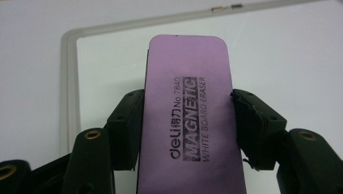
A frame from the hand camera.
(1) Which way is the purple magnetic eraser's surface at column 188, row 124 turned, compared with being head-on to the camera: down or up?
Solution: Up.
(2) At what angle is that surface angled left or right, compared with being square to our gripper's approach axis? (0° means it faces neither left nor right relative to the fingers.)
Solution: Right by 3 deg.
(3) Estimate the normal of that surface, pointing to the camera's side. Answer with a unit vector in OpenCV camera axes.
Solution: [0.03, -0.40, -0.92]
